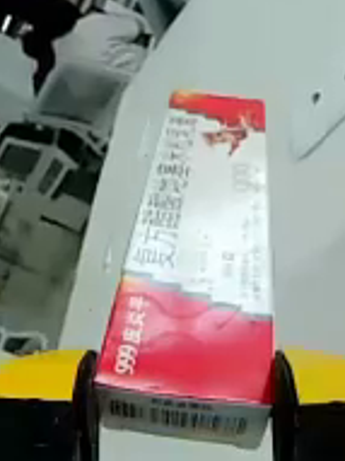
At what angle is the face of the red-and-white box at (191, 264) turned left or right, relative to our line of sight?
Right by 4°

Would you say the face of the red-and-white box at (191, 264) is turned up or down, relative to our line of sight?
Up

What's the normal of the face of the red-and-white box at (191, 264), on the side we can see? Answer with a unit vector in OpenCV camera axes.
x=0.02, y=-0.69, z=-0.73

